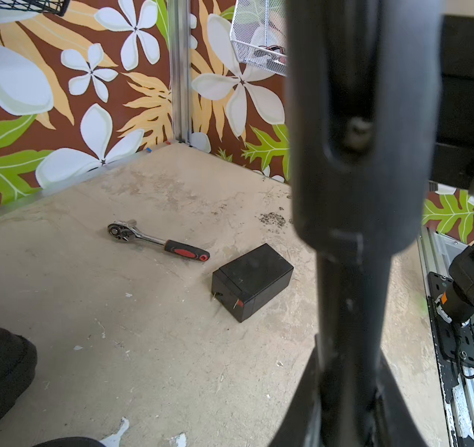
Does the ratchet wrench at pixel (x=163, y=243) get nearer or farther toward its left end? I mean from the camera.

farther

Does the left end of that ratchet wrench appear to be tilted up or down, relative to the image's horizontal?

up

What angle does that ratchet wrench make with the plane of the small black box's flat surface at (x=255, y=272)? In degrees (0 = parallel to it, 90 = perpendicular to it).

0°

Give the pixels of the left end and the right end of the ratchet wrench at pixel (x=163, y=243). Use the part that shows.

(x=108, y=225) and (x=209, y=258)

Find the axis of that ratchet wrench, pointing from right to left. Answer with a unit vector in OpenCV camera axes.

x=-0.91, y=-0.32, z=0.26

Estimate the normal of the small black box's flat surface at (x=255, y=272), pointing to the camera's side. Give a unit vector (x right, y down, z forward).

x=0.10, y=-0.76, z=-0.64

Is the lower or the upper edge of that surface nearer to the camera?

lower

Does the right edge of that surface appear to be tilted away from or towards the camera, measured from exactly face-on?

away

